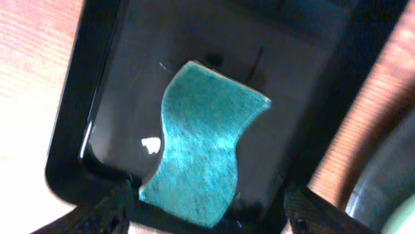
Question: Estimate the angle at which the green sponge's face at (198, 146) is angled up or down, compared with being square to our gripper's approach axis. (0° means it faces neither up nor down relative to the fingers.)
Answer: 13 deg up.

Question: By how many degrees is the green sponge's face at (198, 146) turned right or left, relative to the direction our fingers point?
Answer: 2 deg right.

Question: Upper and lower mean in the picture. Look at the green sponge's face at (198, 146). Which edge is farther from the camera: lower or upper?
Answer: Lower.

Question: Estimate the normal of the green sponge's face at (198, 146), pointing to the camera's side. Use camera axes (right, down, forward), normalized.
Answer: [0.03, 0.22, -0.97]

